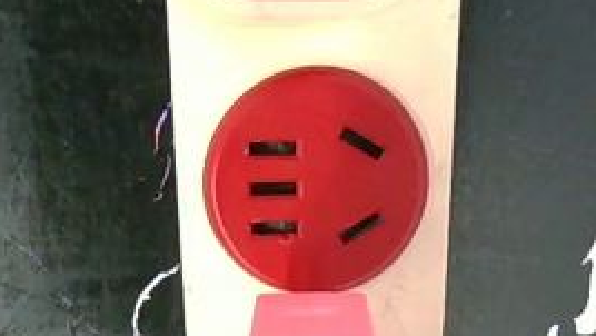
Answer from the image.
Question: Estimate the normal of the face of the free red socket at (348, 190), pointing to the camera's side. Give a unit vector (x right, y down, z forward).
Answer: x=0.10, y=0.18, z=-0.98

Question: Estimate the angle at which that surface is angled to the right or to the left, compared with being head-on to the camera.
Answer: 9 deg to the right

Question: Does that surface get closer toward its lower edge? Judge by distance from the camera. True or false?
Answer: False

